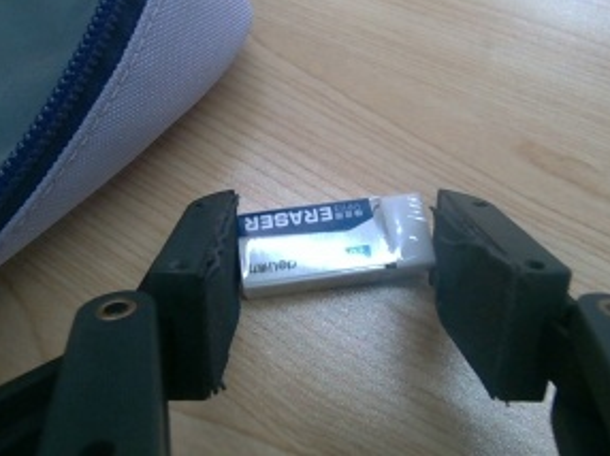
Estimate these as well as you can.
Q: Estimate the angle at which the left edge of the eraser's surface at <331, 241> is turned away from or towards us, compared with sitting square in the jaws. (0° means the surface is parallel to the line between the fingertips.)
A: 1° away
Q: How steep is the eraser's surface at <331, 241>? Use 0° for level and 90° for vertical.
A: 2°
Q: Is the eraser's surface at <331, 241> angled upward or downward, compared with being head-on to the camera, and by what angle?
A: 17° up
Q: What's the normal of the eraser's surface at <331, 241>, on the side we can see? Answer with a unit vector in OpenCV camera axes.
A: [0.00, -0.32, -0.95]
